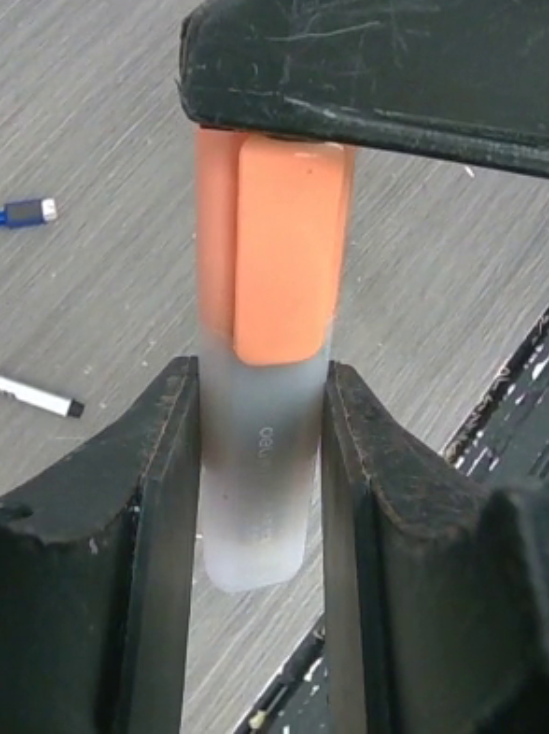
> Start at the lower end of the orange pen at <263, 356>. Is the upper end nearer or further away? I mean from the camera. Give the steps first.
Ends: upper <277, 133>; lower <248, 591>
Axis, lower to upper (right, down, forward): (0.06, -0.81, -0.58)
Result: nearer
